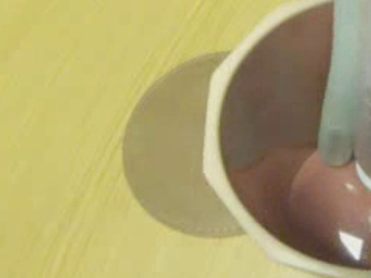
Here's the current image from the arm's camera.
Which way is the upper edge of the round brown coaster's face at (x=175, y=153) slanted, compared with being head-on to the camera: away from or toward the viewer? Away.
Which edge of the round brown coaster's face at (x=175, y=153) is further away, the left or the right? Left.
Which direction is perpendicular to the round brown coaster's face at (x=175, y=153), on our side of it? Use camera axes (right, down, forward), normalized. [-0.38, -0.35, -0.86]
